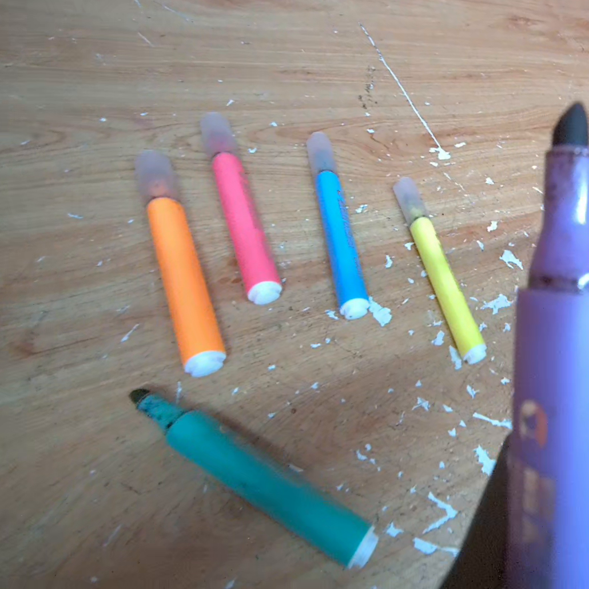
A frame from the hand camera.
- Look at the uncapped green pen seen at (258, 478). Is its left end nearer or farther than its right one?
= farther
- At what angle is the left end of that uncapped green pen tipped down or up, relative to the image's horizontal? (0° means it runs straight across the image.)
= up by 34 deg
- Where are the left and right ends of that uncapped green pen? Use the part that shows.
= (131, 392) and (371, 554)
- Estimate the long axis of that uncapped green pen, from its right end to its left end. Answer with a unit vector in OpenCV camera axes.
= (-0.72, -0.55, 0.43)
